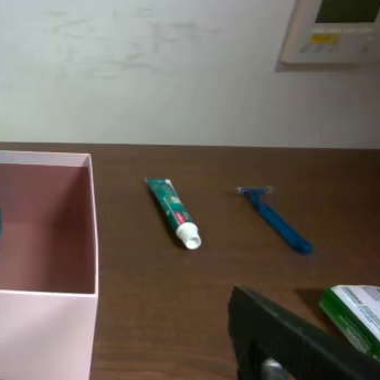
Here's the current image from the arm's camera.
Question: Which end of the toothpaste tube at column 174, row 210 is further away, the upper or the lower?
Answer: the upper end

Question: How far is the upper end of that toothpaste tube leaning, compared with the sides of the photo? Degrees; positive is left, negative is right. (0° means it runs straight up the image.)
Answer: 29

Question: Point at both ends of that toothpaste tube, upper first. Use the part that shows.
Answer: column 154, row 174 and column 195, row 248

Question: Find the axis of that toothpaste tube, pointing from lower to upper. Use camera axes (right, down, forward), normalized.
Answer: [-0.31, -0.48, 0.82]

